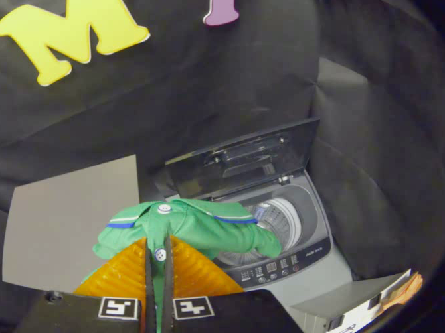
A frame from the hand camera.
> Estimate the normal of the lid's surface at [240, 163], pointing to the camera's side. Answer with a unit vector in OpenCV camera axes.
(0.30, 0.72, -0.62)
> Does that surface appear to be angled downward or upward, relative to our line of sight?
downward
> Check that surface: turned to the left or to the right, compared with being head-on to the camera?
to the right
